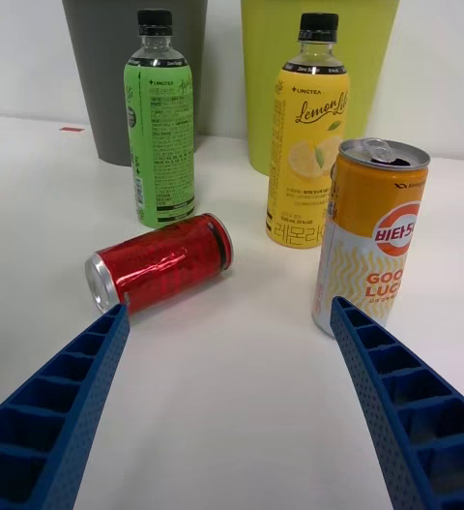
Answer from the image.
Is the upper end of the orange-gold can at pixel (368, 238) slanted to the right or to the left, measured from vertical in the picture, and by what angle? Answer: To the right by 7 degrees
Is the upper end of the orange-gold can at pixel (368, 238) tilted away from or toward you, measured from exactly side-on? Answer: Toward me
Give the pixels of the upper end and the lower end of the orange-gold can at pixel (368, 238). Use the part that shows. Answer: (380, 139) and (354, 340)
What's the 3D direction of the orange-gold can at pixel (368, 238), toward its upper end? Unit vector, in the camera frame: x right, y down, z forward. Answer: [-0.04, -0.84, -0.55]
